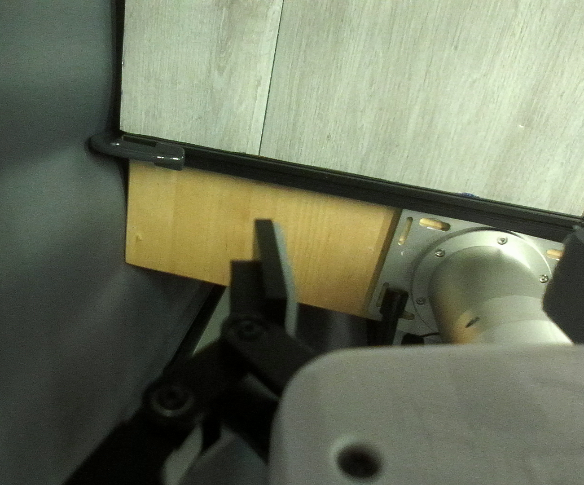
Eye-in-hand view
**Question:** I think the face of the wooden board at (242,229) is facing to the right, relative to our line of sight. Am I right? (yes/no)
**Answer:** No.

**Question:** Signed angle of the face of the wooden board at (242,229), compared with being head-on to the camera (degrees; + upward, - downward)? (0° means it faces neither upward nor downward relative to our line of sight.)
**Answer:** -20

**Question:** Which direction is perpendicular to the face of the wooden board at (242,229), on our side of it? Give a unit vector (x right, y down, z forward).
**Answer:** x=-0.13, y=0.36, z=-0.92

